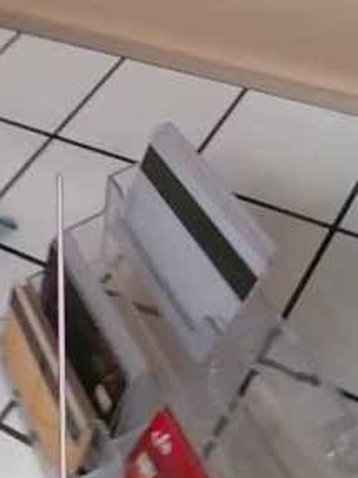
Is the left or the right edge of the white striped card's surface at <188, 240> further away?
the left edge
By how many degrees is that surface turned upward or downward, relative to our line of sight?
1° upward
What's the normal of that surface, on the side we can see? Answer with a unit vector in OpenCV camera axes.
[-0.76, -0.01, -0.65]
